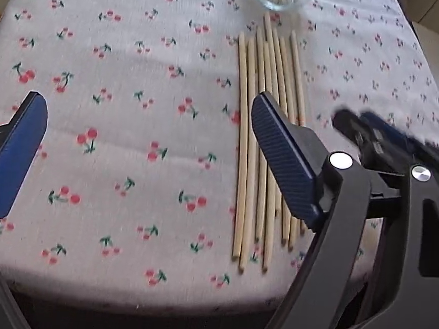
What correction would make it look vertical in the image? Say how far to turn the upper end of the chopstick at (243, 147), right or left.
Turn it 2° left.
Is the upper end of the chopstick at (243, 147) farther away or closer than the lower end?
Farther away.
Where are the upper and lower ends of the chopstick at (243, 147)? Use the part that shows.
(242, 32) and (235, 259)
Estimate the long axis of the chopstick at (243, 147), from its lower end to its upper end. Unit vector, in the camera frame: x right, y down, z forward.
[0.05, -0.95, 0.32]
